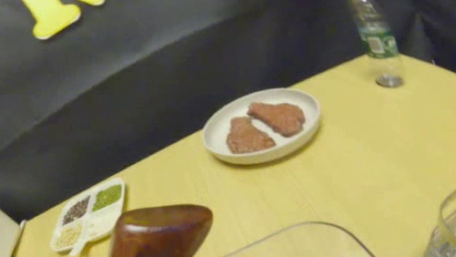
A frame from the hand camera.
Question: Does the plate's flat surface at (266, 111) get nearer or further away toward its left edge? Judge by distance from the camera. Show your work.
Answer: Normal (right, down, forward): x=-0.38, y=-0.75, z=-0.55
Result: Further away

